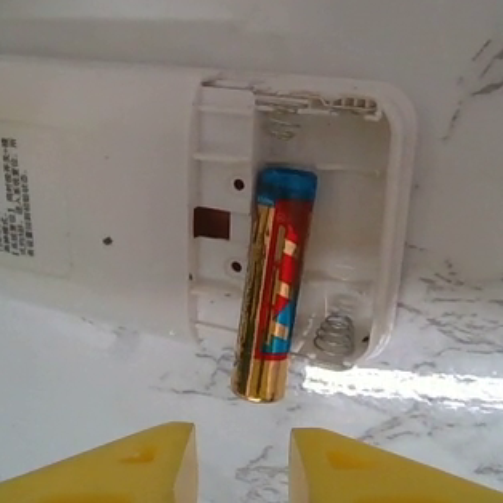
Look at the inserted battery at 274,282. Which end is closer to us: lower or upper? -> upper
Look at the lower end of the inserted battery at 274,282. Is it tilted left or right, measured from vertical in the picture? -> left
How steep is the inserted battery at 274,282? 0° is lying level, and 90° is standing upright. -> 7°
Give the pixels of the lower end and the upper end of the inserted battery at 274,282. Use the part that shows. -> 255,401 and 293,167
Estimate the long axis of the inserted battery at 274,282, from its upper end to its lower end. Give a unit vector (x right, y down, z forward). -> (-0.15, 0.95, 0.26)
